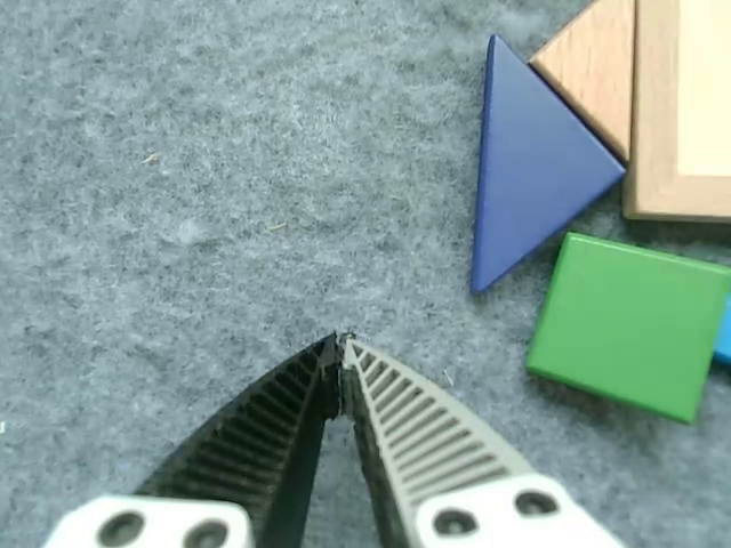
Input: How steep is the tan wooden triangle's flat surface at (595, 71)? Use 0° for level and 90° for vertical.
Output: 1°
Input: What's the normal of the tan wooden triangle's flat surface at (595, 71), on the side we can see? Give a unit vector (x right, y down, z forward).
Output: x=-0.09, y=-0.07, z=-0.99
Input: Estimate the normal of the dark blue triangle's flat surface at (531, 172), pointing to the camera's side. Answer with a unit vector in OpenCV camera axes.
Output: x=-0.10, y=-0.07, z=-0.99
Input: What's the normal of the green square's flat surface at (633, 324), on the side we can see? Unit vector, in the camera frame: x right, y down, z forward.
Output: x=-0.35, y=-0.19, z=-0.92
